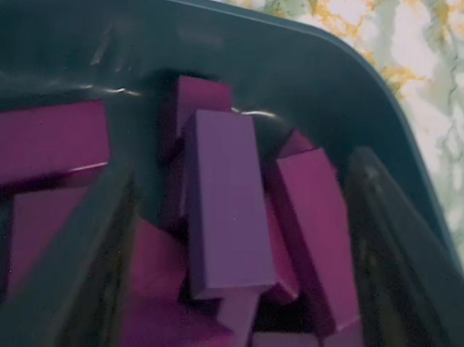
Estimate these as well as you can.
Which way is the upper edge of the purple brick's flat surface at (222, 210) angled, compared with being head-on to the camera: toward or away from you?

away

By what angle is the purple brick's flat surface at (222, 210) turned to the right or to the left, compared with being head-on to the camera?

right by 23 degrees

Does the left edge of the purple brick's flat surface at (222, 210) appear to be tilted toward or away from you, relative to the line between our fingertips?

toward

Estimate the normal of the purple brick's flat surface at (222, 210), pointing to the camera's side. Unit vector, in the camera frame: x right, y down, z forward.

(0.38, -0.34, -0.86)

